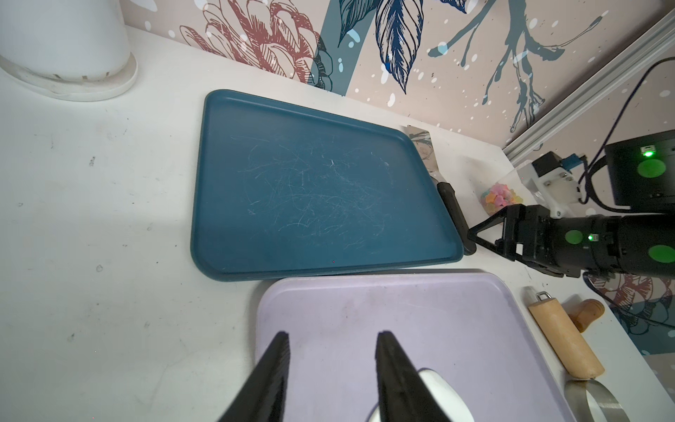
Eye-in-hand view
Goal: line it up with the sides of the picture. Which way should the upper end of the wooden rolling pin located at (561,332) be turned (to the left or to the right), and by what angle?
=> Turn it right by 33 deg.
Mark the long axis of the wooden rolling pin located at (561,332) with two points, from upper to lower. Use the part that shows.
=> (535,294) and (591,378)
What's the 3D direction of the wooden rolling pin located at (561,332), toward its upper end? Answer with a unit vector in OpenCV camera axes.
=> (-0.31, -0.84, 0.44)
